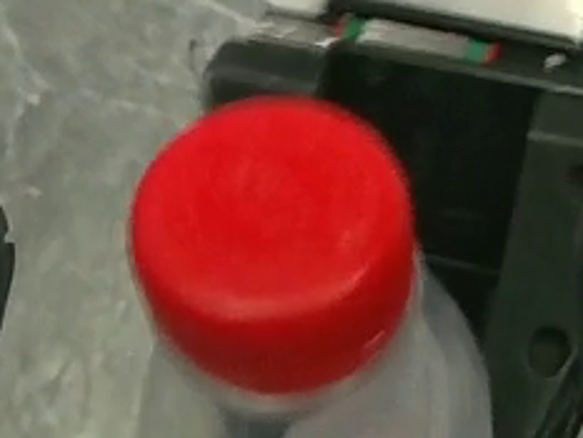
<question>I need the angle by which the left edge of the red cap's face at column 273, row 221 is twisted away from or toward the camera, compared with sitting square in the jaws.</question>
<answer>Toward by 3 degrees.</answer>
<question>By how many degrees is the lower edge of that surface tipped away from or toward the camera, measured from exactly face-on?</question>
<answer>Toward by 28 degrees.</answer>
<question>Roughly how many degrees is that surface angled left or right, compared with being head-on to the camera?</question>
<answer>Right by 1 degree.</answer>
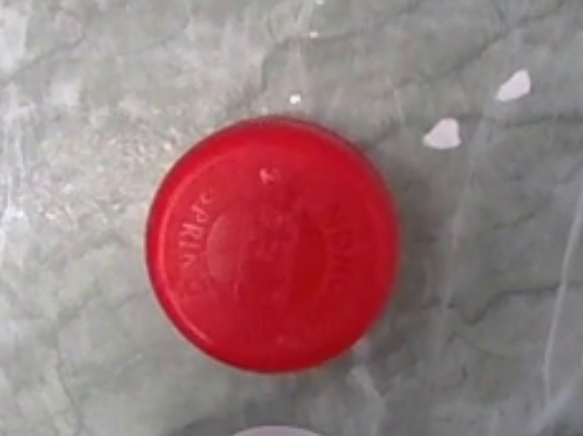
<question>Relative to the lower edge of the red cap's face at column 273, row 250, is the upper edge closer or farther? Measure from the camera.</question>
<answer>Closer.</answer>
